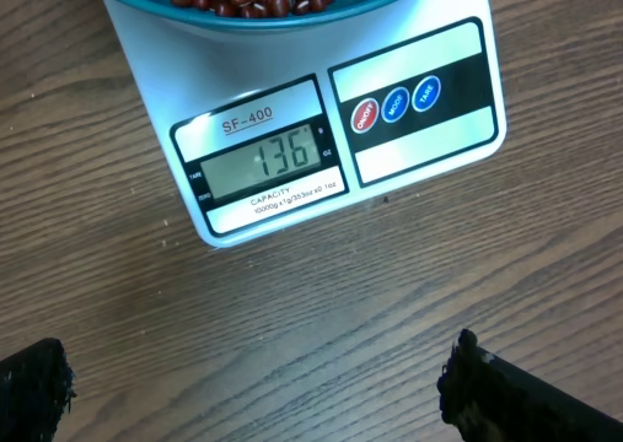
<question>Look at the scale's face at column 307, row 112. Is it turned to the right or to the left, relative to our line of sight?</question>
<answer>Right.</answer>
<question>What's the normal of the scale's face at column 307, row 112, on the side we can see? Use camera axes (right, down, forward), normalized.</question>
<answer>[0.17, 0.29, -0.94]</answer>
